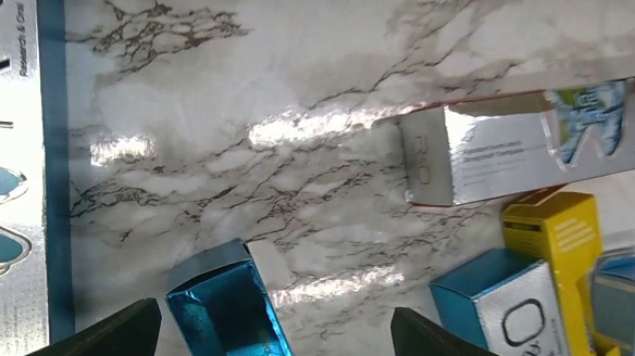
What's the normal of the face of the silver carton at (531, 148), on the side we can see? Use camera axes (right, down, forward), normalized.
x=0.29, y=0.01, z=-0.96
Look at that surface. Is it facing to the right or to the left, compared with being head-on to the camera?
Right
